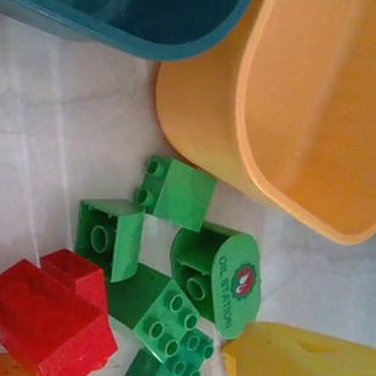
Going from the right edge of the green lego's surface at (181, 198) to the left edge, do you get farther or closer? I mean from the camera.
Closer
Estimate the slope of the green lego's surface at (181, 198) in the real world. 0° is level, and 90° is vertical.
0 deg
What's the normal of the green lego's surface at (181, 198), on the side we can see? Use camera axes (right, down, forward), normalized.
x=0.71, y=0.21, z=-0.67
